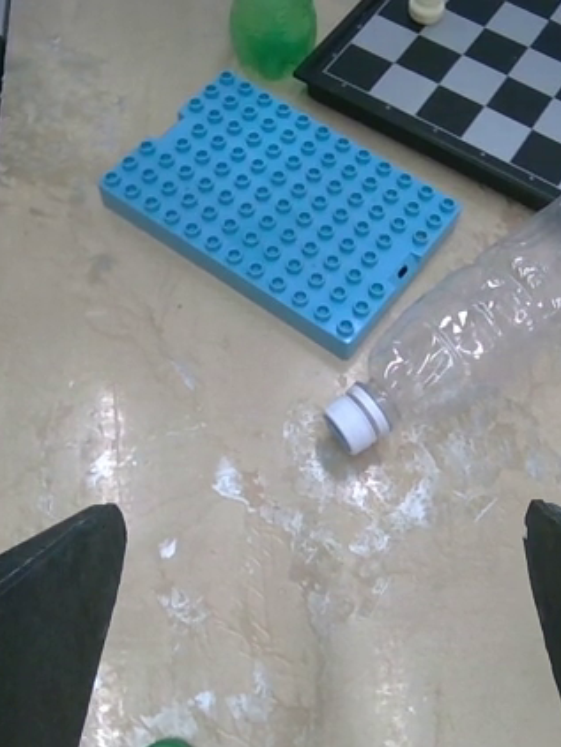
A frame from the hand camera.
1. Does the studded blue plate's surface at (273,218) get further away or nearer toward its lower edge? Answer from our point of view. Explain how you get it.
Normal (right, down, forward): [0.00, -0.47, -0.89]
Result: Nearer.
